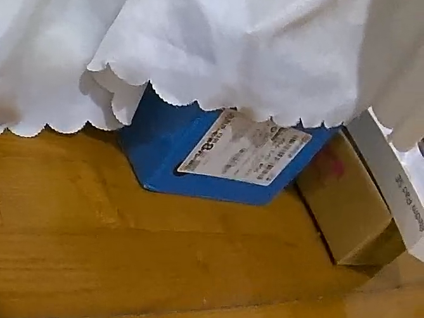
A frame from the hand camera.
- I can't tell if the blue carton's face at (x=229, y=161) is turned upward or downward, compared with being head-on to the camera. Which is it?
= down
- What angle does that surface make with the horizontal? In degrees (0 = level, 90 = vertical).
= 89 deg
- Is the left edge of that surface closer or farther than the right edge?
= closer
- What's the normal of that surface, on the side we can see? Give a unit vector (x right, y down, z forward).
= (0.42, 0.75, -0.52)
